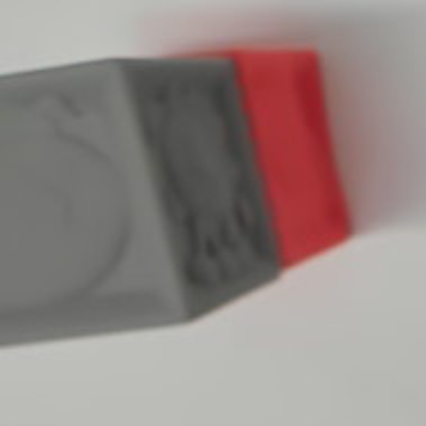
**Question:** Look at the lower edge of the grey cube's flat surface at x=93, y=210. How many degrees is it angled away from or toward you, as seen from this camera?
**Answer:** 8° away from me.

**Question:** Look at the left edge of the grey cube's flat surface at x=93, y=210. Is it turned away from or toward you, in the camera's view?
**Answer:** Away from me.

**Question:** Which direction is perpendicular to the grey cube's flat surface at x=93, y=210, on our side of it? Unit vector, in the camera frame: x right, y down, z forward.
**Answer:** x=-0.39, y=0.11, z=-0.92

